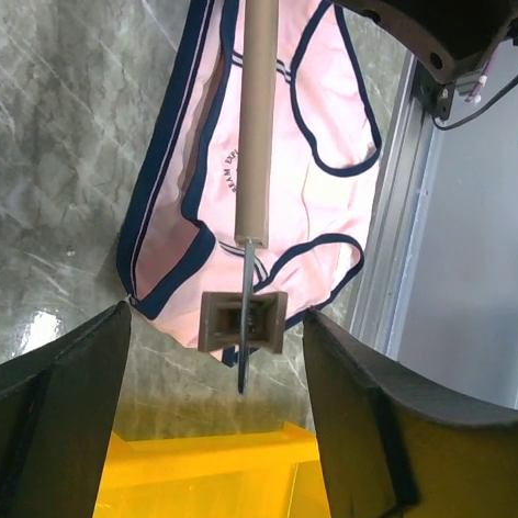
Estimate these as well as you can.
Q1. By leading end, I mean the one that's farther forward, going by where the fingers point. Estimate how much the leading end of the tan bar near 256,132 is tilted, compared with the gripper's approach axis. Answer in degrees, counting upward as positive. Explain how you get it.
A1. Ends: upper 263,0; lower 250,246
Axis, lower to upper (right, down, forward): (0.05, -1.00, 0.05)
Fingers: (-0.02, -0.76, 0.65)
Result: 38

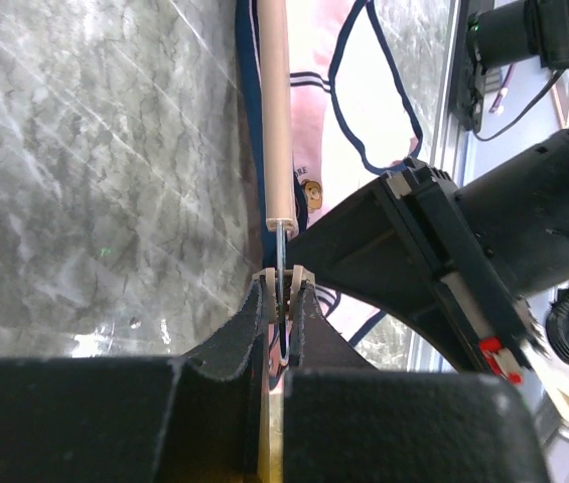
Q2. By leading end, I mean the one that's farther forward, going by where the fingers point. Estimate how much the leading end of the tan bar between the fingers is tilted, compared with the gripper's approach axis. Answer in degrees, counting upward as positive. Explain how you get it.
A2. Ends: upper 273,0; lower 279,230
Axis, lower to upper (right, down, forward): (-0.03, -1.00, -0.04)
Fingers: (0.05, -0.77, 0.64)
Result: 42

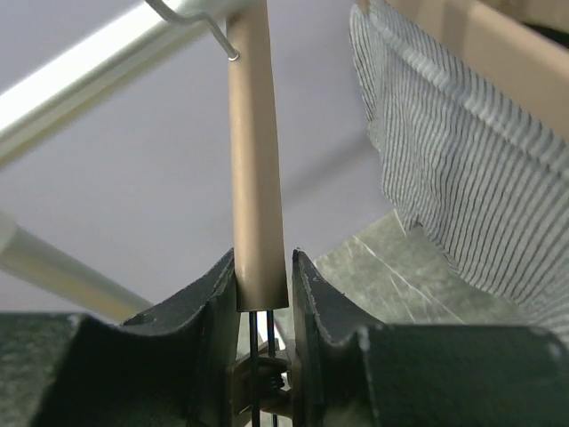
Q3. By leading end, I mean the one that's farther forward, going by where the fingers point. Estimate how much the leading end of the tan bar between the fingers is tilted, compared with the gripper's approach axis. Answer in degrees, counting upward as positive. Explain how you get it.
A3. Ends: upper 248,0; lower 263,310
Axis, lower to upper (right, down, forward): (-0.06, -0.97, 0.21)
Fingers: (0.01, -0.77, 0.64)
Result: 28

